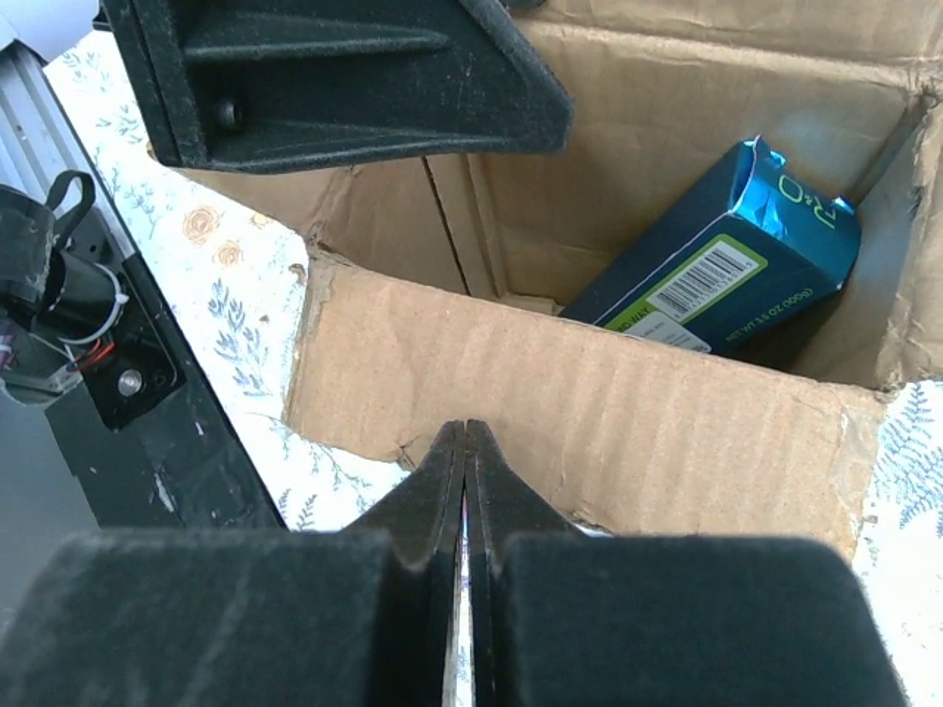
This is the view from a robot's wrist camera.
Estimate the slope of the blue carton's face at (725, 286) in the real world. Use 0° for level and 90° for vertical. 70 degrees
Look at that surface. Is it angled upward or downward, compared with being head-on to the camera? down
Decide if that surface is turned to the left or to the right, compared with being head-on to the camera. left
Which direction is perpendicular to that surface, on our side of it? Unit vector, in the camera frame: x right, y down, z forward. (-0.40, 0.78, -0.48)
